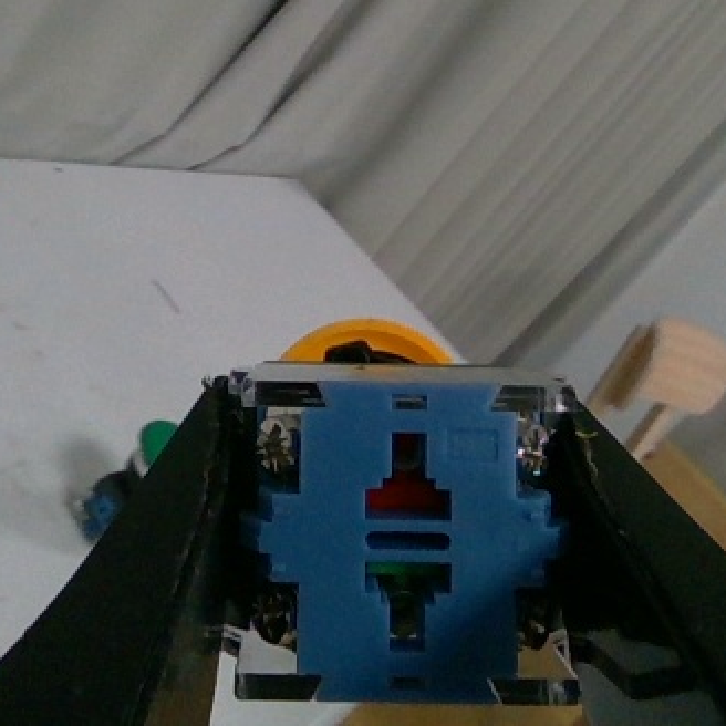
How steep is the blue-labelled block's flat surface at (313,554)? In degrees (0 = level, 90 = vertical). 64 degrees
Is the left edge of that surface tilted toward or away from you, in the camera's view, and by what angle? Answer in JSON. {"direction": "toward", "degrees": 1}
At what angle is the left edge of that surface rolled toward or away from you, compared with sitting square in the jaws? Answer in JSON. {"direction": "away", "degrees": 1}
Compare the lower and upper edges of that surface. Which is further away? lower
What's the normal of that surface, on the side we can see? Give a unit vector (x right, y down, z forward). [0.08, 0.08, -0.99]
